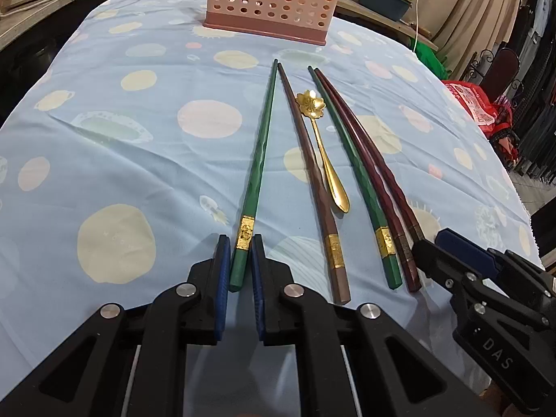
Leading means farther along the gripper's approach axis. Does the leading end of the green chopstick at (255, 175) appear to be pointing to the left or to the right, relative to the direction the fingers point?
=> Right.
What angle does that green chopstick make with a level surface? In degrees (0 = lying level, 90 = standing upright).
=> 1°.
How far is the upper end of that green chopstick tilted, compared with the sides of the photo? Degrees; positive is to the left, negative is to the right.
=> -10
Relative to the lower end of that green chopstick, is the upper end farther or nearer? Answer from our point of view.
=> Farther.
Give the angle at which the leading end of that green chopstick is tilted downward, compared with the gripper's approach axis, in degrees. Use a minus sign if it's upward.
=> -36
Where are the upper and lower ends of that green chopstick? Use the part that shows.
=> (275, 59) and (233, 292)
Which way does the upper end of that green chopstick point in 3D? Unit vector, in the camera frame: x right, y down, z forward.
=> (0.09, -0.84, 0.54)
